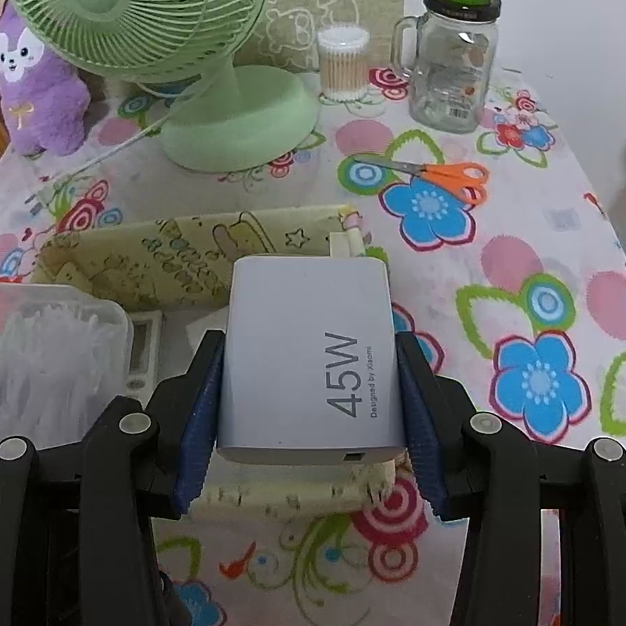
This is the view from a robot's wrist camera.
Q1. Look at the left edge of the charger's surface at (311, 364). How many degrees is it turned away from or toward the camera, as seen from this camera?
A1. 0°

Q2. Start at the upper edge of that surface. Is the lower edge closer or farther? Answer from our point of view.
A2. closer

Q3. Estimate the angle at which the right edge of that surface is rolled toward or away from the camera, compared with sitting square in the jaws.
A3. toward by 1°

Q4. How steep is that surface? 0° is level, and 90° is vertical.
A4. 4°

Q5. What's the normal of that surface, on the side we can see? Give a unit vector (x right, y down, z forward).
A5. x=-0.01, y=-0.42, z=-0.91

